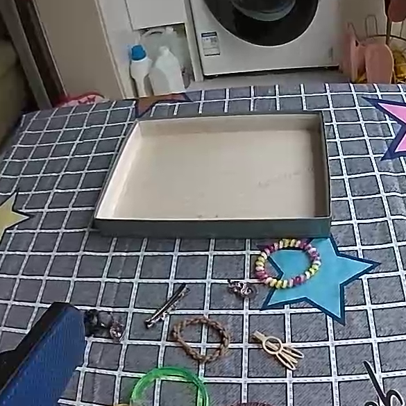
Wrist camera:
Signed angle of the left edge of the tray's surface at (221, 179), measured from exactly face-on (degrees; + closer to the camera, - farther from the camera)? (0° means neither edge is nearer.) -12
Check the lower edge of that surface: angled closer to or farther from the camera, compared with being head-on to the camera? closer
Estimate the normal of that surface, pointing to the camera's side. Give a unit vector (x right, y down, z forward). [-0.18, -0.68, -0.71]
